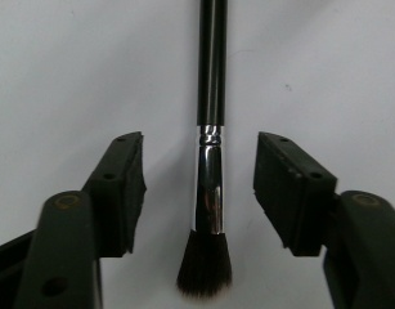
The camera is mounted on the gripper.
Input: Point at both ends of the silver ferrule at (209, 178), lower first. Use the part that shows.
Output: (207, 233) and (210, 125)
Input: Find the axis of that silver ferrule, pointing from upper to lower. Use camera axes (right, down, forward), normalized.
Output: x=-0.03, y=1.00, z=0.00
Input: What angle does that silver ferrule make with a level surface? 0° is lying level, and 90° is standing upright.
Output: 3 deg.
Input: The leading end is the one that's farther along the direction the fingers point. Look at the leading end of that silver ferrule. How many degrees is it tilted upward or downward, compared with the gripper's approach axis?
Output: 72 deg up.
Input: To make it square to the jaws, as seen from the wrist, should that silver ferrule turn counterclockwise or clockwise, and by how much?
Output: Turn it 2 deg CCW.
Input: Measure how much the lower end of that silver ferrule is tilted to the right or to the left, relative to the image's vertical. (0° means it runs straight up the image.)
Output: 2 deg left.
